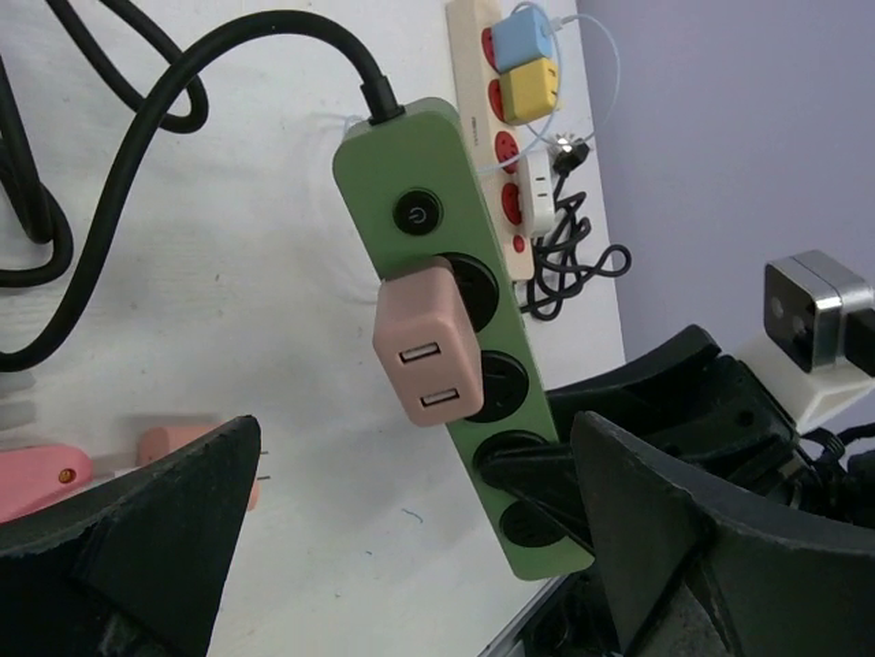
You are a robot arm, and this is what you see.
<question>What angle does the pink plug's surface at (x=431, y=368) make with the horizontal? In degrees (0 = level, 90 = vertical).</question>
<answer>56°</answer>
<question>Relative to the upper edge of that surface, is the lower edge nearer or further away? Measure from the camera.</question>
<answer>further away</answer>
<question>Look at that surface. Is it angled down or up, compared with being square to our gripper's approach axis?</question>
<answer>up</answer>
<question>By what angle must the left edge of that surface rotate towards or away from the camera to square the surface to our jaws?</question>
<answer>turn it 3° away from the camera</answer>
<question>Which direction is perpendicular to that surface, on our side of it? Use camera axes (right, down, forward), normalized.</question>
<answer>x=0.05, y=0.48, z=-0.88</answer>
